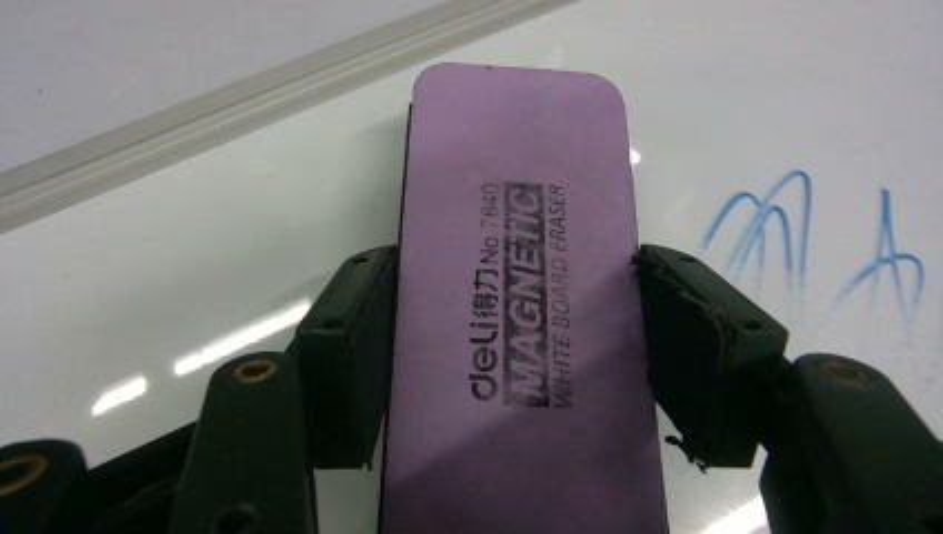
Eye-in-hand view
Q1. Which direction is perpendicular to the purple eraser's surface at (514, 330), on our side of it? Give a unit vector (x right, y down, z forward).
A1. x=0.06, y=-0.35, z=-0.94

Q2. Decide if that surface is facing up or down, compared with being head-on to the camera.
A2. Up

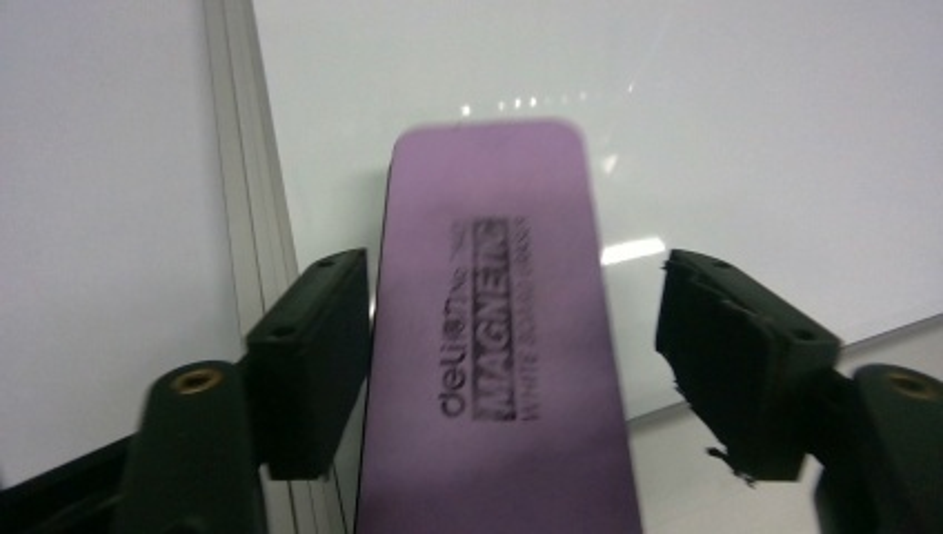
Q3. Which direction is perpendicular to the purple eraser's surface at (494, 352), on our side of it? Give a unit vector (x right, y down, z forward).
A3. x=-0.01, y=-0.48, z=-0.88

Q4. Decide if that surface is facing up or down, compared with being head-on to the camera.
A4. Up

